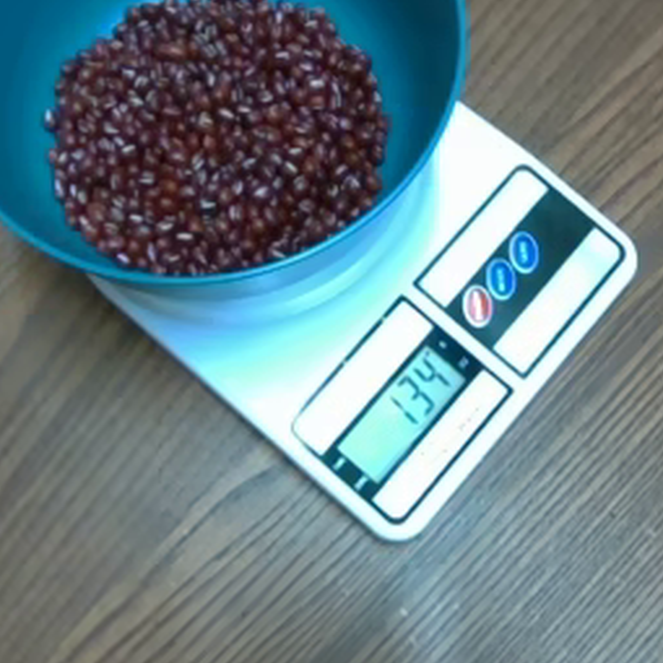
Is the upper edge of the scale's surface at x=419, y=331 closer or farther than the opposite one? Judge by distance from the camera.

farther

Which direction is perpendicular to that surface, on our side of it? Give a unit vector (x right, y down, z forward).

x=0.05, y=-0.22, z=-0.97

